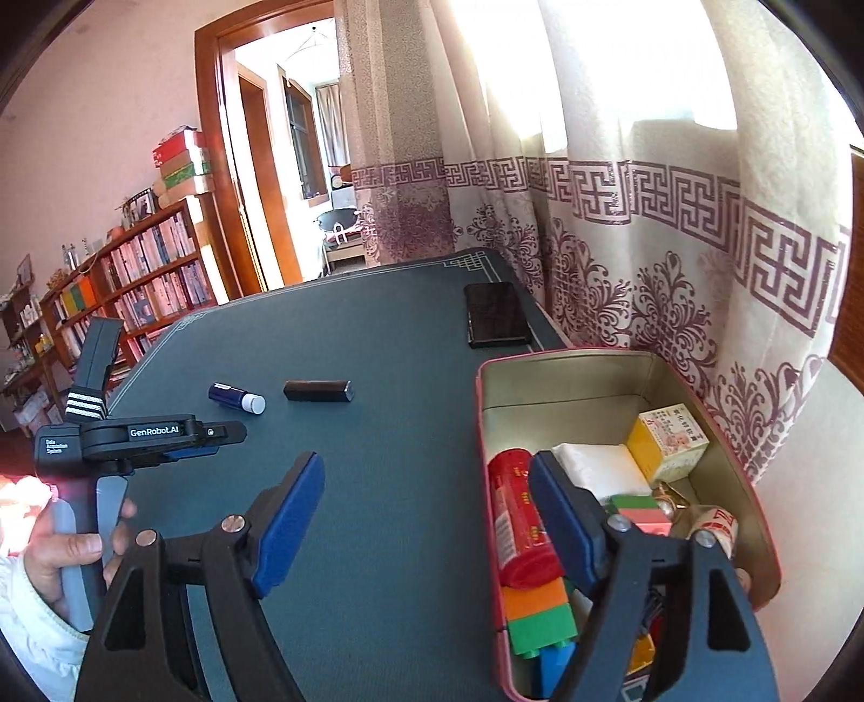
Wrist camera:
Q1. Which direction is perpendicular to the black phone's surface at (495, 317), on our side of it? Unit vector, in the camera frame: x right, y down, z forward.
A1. [-0.13, -0.81, -0.57]

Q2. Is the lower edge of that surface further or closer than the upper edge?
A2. Closer

